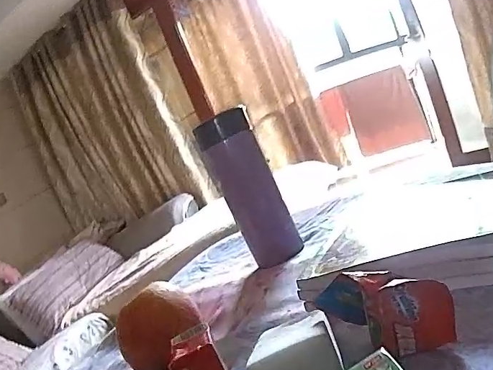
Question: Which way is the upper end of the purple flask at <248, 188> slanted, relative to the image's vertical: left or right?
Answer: left

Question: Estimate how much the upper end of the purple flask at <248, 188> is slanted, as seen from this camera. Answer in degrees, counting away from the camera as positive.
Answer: -4

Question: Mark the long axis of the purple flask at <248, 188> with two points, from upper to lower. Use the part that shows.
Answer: <218, 114> and <281, 263>

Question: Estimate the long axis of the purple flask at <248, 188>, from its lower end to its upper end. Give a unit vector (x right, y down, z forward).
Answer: [-0.41, -0.91, -0.05]

